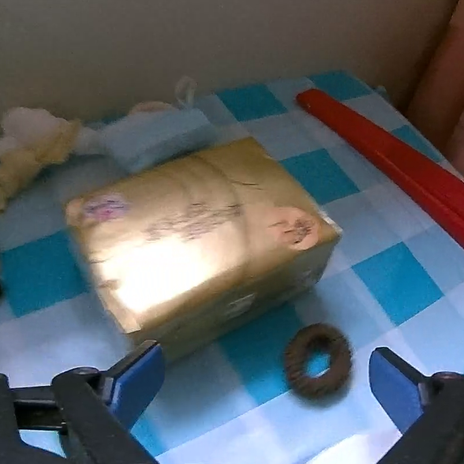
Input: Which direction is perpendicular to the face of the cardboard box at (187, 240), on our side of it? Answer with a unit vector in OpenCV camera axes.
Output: x=0.12, y=-0.60, z=-0.79
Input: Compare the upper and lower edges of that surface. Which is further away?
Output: Upper.
